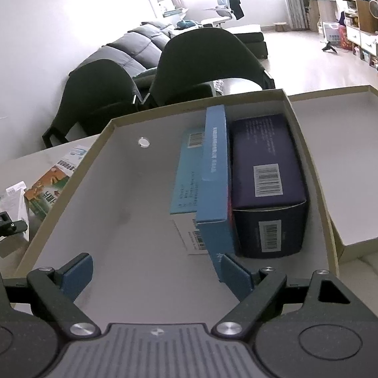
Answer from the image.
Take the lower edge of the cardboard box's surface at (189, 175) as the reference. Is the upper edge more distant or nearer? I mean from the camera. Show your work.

Normal (right, down, forward): x=-0.24, y=-0.68, z=-0.69
Result: More distant.

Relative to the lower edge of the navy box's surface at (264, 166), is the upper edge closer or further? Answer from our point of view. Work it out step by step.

Normal (right, down, forward): x=-0.28, y=-0.70, z=-0.66
Result: Further.

